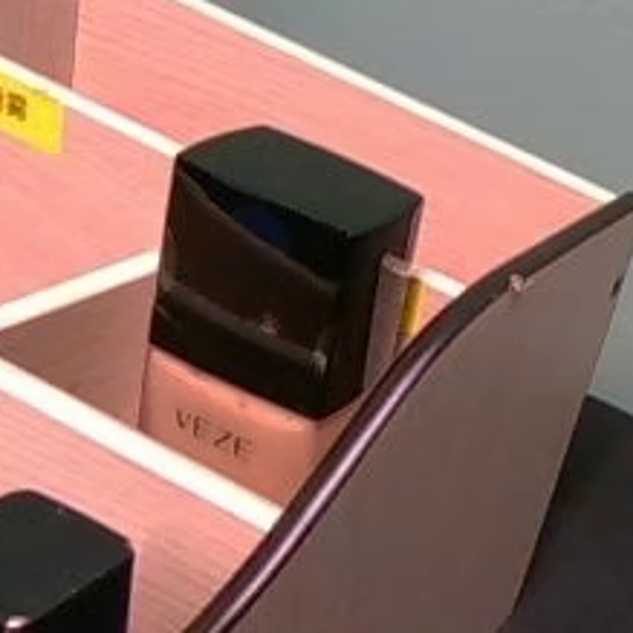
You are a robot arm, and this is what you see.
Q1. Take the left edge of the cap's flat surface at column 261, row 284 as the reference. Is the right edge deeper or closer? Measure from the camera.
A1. Closer.

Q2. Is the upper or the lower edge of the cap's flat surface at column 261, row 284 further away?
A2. The lower edge.

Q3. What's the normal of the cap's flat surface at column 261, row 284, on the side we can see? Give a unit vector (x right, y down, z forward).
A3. x=-0.51, y=0.36, z=-0.78

